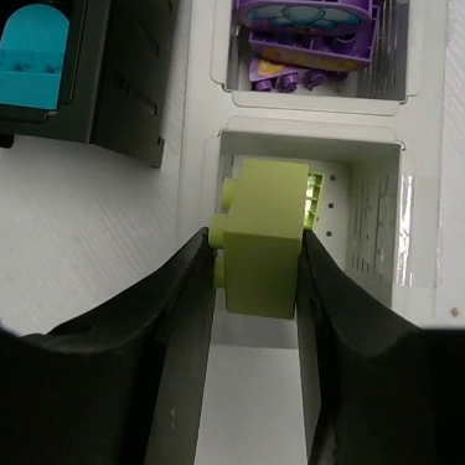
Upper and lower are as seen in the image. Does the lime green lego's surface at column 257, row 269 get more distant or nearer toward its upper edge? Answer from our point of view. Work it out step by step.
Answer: Normal (right, down, forward): x=-0.16, y=0.63, z=-0.76
Result: nearer
